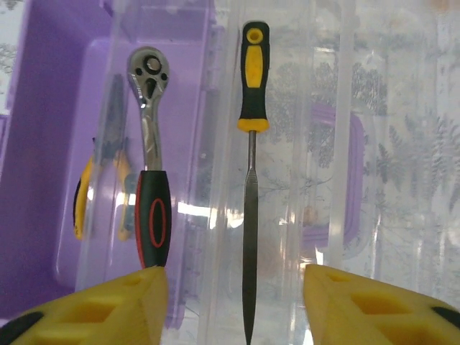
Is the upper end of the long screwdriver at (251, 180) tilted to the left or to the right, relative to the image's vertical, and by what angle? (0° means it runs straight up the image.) 1 degree right
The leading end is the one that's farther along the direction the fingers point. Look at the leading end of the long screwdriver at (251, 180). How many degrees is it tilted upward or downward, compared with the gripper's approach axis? 63 degrees up
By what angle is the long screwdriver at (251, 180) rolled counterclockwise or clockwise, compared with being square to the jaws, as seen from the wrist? 3 degrees CW
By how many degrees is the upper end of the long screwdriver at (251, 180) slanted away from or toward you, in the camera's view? 1 degree away
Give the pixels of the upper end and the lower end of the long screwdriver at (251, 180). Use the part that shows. (255, 21) and (248, 344)
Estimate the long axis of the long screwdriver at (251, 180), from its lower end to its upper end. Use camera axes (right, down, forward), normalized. x=0.02, y=-1.00, z=0.04
